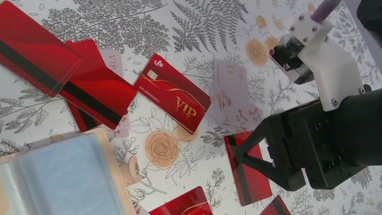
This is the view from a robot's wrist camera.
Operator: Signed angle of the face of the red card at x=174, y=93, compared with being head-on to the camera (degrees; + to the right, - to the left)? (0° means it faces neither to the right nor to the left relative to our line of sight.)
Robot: 32
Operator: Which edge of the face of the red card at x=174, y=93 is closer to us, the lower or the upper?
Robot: lower
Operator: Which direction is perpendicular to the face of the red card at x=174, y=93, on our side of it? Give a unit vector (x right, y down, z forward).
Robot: [0.55, -0.31, -0.77]
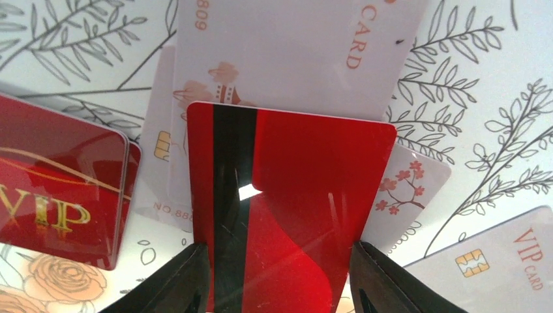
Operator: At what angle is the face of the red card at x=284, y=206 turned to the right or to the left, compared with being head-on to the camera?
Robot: right by 1°
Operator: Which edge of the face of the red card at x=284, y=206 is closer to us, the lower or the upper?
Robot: upper
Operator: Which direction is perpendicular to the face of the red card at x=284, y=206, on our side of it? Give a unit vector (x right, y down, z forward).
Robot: [-0.01, 0.45, -0.90]
